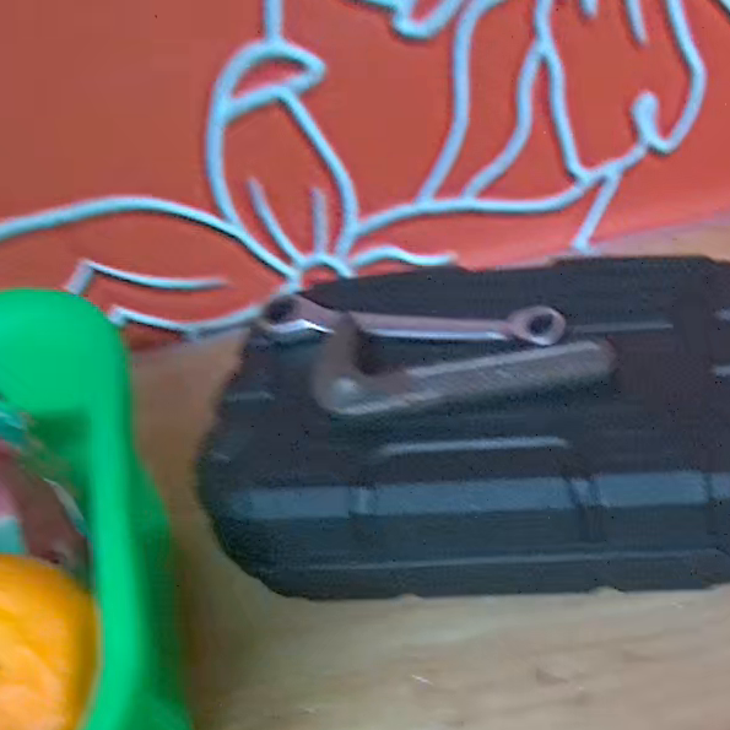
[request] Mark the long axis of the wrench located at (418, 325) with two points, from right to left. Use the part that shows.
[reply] (567, 334) and (255, 316)
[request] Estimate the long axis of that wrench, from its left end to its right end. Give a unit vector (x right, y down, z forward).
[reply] x=0.88, y=0.00, z=-0.47
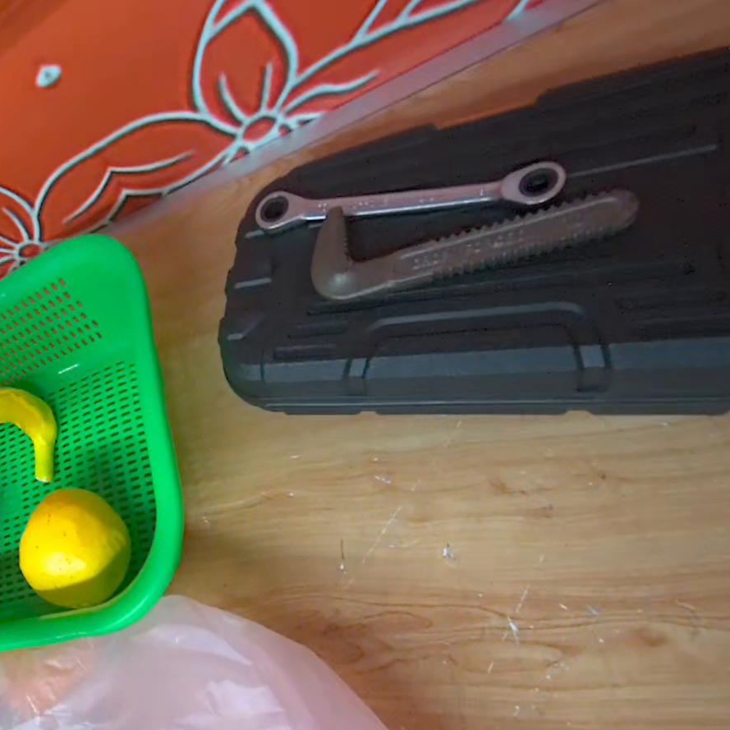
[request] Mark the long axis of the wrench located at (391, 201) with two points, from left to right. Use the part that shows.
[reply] (255, 215) and (564, 184)
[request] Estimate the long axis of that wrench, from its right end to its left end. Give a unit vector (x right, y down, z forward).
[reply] x=-0.97, y=-0.12, z=0.19
